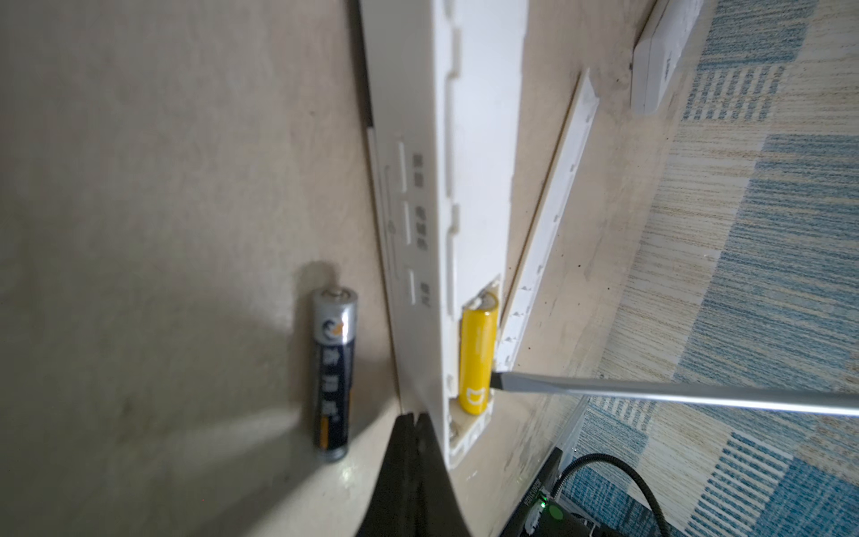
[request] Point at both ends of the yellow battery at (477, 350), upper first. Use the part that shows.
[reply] (484, 291) and (470, 413)
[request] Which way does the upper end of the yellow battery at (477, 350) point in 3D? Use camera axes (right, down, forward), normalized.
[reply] [0.02, -0.88, -0.47]
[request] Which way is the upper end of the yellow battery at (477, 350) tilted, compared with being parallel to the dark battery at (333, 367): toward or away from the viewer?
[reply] toward the viewer
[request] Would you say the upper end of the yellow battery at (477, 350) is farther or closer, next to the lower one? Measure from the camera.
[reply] closer
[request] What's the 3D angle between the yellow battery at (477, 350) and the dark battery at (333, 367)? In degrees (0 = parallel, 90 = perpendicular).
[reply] 11°
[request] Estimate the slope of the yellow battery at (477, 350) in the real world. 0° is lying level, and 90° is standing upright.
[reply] 2°
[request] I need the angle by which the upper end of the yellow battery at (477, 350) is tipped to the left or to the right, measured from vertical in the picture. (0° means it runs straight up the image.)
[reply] to the right by 6°
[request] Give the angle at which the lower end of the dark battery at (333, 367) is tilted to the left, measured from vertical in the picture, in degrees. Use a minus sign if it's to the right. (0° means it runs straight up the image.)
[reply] 1
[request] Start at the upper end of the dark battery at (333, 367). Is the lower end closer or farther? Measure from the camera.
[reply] farther
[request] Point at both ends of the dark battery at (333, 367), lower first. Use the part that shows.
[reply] (332, 461) and (334, 286)
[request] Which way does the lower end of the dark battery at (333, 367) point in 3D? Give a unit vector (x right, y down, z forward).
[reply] [-0.10, 0.94, 0.31]
